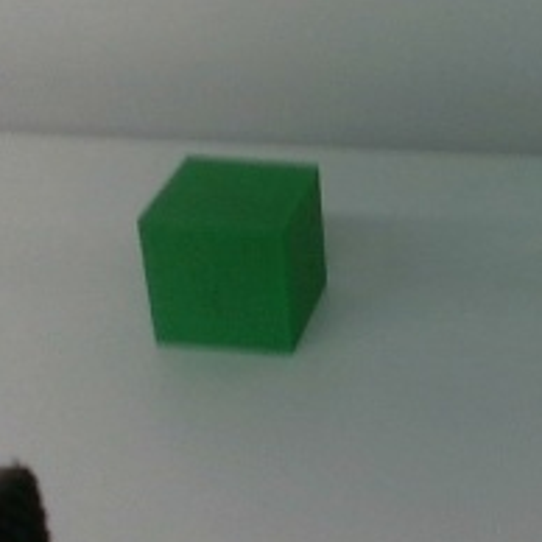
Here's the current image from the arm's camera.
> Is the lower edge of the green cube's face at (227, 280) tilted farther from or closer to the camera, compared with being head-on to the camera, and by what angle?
farther by 36°
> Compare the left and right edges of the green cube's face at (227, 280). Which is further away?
left
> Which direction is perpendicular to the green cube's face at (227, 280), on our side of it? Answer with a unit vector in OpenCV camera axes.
x=-0.25, y=0.56, z=-0.79
